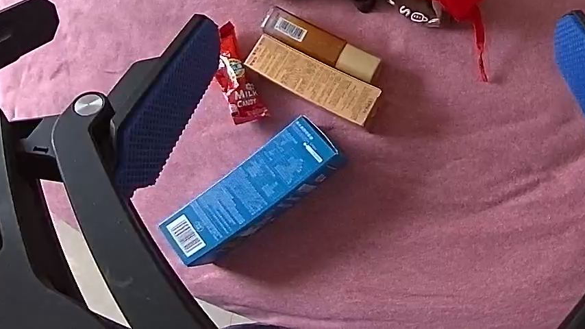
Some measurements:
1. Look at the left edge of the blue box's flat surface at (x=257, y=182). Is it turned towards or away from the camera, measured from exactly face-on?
Away from the camera
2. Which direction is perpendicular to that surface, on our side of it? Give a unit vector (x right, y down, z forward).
(-0.29, -0.10, -0.95)
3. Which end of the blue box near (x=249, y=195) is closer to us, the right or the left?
The right end
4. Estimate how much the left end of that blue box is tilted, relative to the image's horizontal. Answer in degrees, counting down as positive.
34
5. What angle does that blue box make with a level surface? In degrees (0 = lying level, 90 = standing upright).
2°
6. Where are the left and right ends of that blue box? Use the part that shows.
(x=168, y=246) and (x=328, y=137)
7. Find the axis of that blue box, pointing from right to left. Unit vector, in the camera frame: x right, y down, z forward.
(-0.77, 0.62, 0.16)
